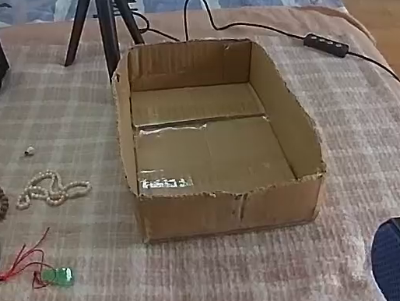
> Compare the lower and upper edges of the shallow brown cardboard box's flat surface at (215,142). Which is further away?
Upper
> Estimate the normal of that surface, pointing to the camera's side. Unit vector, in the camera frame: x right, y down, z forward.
[0.00, -0.78, -0.63]
